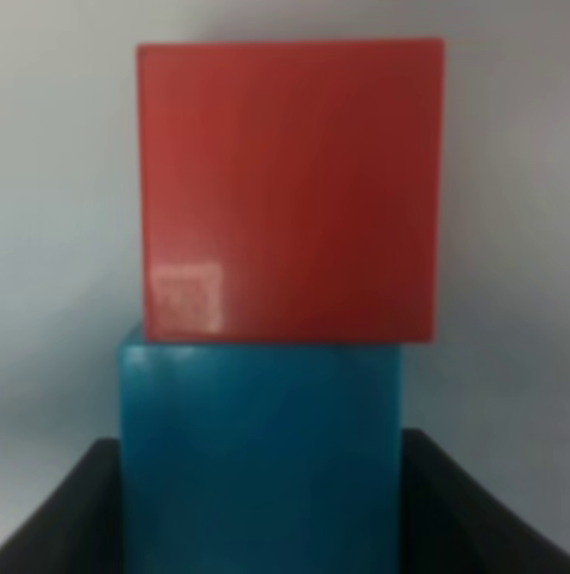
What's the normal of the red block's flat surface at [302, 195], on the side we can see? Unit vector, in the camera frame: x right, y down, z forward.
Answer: [0.03, 0.12, -0.99]
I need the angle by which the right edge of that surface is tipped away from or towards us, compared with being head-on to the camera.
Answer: Away by 3 degrees
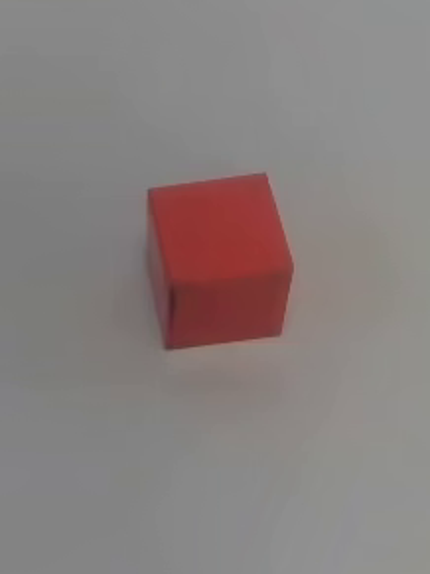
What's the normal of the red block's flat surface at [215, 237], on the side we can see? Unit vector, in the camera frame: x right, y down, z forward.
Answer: [0.05, -0.57, -0.82]
